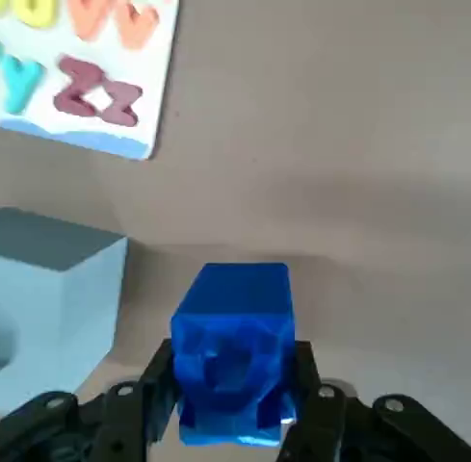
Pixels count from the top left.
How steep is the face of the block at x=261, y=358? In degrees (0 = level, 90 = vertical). 15 degrees
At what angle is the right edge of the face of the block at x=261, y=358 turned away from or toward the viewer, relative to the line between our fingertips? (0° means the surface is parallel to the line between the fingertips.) away by 4 degrees
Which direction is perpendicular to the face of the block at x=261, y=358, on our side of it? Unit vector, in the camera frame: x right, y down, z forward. x=0.00, y=-0.02, z=-1.00
